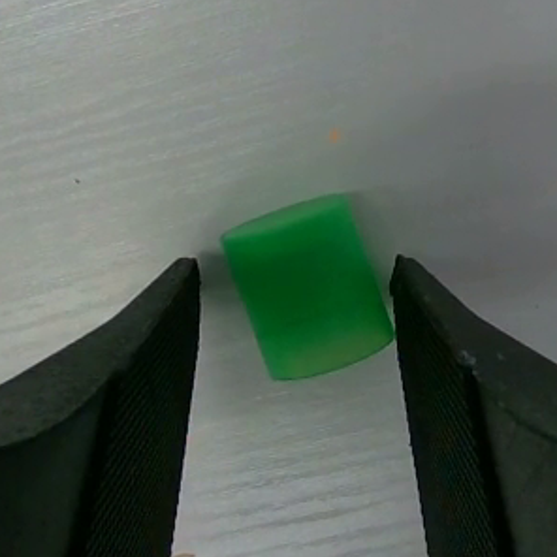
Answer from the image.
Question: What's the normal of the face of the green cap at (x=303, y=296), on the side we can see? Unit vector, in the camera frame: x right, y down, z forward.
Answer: [-0.10, 0.33, -0.94]

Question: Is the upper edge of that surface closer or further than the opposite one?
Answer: closer

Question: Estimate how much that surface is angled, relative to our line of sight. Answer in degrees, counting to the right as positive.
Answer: -4

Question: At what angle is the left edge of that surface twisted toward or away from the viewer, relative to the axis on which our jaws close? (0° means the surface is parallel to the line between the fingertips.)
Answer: 4° away

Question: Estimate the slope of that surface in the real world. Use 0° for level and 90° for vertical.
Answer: 4°

